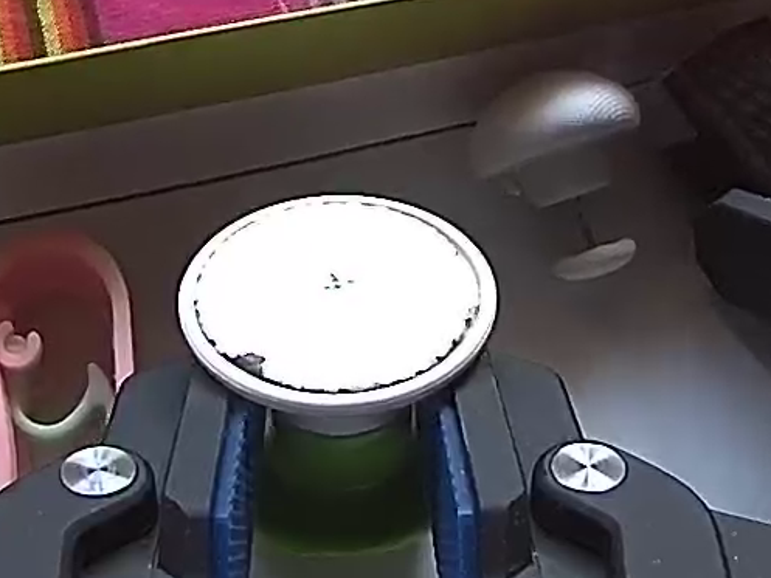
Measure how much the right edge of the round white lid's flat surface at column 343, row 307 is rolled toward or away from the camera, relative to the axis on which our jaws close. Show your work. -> Normal (right, down, forward): (0.04, -0.69, -0.72)
Line between the fingertips: (1.00, 0.00, 0.07)
Result: 0°
